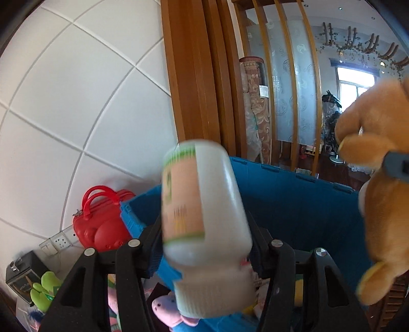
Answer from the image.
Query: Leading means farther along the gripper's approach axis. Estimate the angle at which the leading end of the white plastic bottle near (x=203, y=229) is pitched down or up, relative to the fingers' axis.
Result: Up by 41 degrees
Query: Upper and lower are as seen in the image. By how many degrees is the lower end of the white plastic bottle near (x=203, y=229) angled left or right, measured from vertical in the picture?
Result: Right by 12 degrees
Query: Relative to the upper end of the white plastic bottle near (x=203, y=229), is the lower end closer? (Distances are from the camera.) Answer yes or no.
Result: Yes
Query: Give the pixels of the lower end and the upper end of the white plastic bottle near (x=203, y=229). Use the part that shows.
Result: (x=222, y=315) and (x=185, y=141)
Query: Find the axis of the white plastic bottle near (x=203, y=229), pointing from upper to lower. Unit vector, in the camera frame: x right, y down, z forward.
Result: x=0.20, y=0.79, z=-0.58
